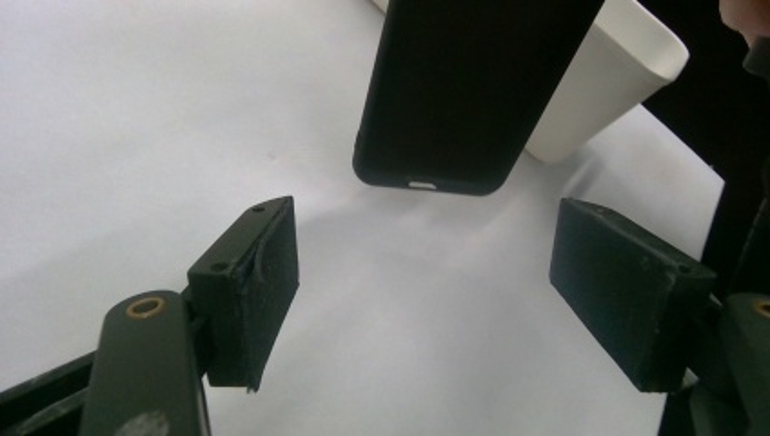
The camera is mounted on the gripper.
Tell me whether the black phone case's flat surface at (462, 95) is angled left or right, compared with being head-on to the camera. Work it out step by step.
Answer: Normal (right, down, forward): (0.12, 0.65, -0.75)
Result: right
